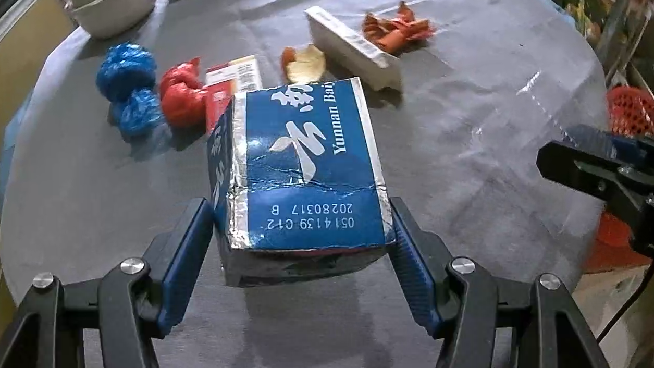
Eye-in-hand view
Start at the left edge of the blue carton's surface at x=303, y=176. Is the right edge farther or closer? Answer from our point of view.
farther

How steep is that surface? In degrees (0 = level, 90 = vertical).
17°

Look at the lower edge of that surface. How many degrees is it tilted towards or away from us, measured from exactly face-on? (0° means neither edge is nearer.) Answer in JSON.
{"direction": "towards", "degrees": 28}

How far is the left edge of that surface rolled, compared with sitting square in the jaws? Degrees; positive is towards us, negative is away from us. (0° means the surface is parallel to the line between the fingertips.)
6

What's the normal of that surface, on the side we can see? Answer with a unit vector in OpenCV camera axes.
(0.21, -0.44, -0.87)

